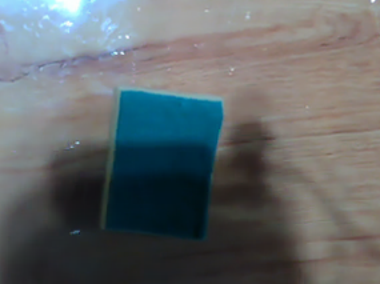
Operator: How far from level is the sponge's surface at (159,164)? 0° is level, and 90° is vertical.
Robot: 2°
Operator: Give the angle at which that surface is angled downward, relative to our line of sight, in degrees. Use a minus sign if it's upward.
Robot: 12
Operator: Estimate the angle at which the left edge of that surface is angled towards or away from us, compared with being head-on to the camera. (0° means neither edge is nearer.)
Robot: 7° towards
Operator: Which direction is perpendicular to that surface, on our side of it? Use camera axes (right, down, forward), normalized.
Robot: [0.18, 0.16, -0.97]
